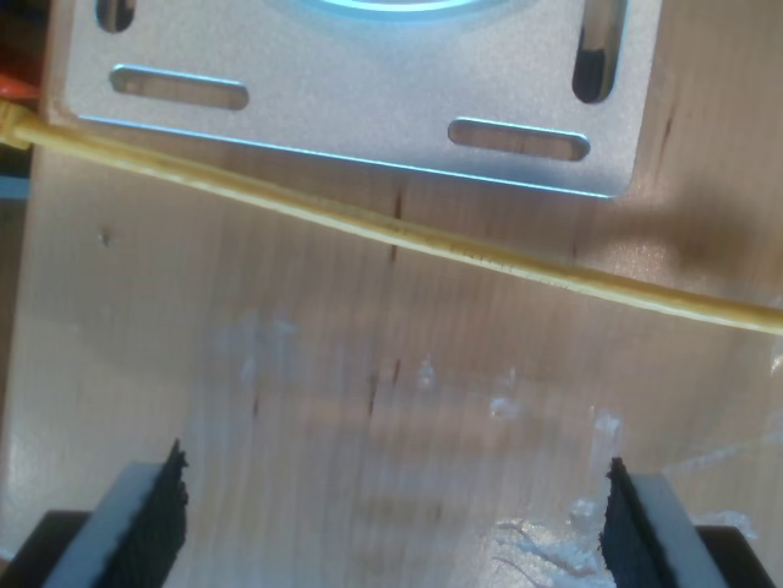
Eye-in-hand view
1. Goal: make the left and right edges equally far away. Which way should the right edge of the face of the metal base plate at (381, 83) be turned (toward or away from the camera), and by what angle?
turn it away from the camera by 2 deg
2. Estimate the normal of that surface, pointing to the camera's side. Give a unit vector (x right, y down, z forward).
x=-0.02, y=0.13, z=-0.99
